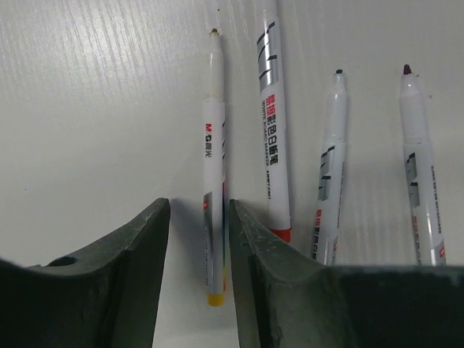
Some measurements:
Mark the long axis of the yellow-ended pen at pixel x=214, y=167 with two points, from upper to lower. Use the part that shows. x=214, y=28 and x=214, y=306
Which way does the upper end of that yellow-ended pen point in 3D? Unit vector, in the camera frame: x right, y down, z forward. (0.01, -0.98, -0.20)
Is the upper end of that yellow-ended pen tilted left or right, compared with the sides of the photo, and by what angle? 0 degrees
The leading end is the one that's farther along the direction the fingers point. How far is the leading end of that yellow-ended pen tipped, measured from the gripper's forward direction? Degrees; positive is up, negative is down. 51
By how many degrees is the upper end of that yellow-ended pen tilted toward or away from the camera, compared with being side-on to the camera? 12 degrees toward the camera
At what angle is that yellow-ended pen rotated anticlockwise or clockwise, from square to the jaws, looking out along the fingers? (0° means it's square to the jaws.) 0 degrees
